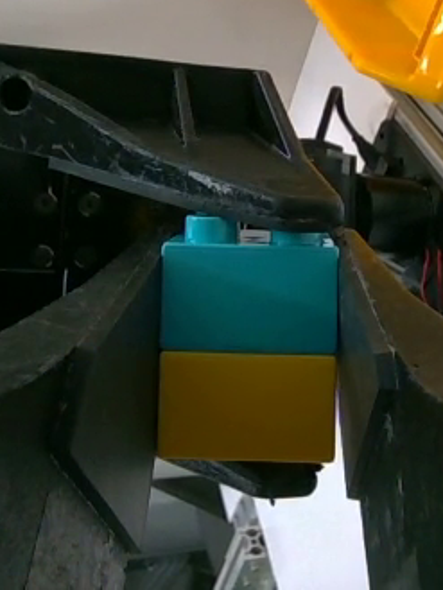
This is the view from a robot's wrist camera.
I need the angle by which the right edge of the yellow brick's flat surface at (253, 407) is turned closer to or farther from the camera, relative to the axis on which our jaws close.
closer by 1°
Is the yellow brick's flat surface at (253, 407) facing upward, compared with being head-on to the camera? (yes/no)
no
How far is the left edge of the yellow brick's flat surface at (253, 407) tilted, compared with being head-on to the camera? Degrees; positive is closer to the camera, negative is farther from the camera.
-4
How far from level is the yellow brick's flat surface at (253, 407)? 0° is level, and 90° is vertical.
66°
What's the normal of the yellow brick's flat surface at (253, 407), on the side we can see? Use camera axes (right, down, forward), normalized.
[-0.11, 0.23, -0.97]
